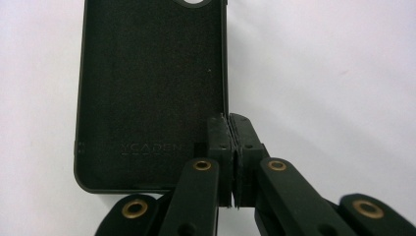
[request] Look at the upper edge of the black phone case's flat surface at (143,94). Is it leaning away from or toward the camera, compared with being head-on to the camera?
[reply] Away from the camera.
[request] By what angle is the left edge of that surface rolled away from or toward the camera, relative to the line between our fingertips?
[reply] 1 degree toward the camera.
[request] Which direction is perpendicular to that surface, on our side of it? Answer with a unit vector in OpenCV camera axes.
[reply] (0.03, -0.10, -0.99)
